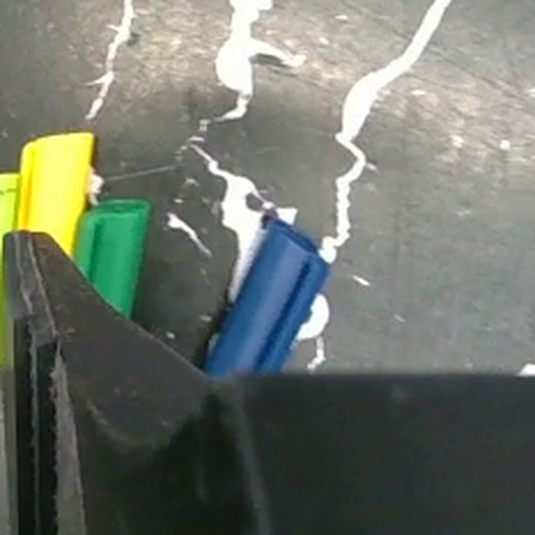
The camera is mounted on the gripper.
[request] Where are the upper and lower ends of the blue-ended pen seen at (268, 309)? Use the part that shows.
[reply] (310, 234) and (226, 383)
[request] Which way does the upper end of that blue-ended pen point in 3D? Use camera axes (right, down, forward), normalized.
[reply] (0.48, -0.86, -0.16)
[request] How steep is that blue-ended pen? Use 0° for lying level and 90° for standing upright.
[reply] 3 degrees
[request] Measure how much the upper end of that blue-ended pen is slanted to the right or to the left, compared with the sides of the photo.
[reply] right by 29 degrees
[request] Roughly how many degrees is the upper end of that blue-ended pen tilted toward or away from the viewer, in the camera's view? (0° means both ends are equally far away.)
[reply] toward by 12 degrees
